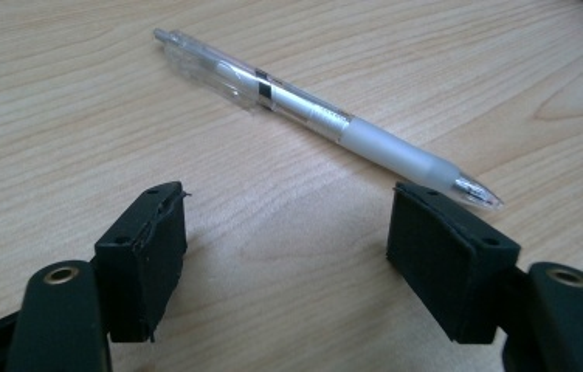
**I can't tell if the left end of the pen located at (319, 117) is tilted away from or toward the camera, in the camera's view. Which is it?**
Away.

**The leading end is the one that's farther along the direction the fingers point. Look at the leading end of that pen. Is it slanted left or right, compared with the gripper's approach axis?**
Left.

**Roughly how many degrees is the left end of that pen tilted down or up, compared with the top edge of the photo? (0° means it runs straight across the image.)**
25 deg up.

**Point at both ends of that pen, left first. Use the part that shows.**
(152, 38) and (502, 204)

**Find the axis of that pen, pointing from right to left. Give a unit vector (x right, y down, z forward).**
(-0.85, -0.48, 0.21)

